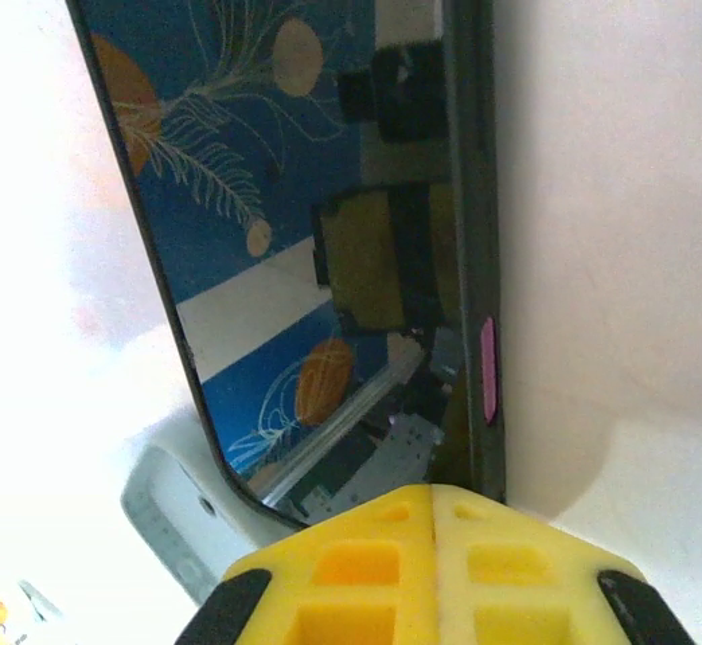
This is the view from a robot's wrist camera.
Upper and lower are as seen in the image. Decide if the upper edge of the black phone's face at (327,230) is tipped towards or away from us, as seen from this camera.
Towards us

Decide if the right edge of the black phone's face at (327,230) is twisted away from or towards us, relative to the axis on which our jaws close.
Towards us

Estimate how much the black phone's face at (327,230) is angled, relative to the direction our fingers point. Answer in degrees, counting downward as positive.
-3

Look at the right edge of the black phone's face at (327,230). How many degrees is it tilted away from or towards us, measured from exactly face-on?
40° towards us

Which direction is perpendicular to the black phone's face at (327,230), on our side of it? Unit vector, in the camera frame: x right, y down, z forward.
(-0.60, 0.35, -0.72)

